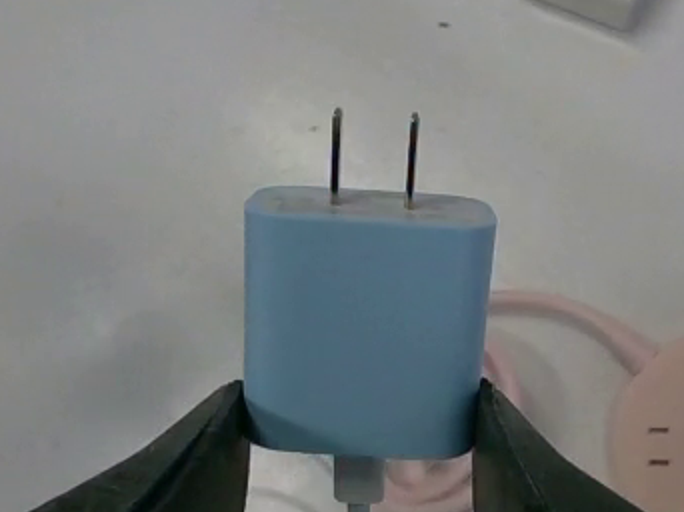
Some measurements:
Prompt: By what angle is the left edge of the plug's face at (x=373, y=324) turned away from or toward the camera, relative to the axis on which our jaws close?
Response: Toward by 4 deg

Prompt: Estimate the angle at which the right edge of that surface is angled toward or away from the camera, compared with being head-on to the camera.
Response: Away by 2 deg

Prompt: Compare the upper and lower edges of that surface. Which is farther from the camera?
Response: Lower

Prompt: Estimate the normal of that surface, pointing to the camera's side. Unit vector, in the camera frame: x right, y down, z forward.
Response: [0.00, 0.18, -0.98]

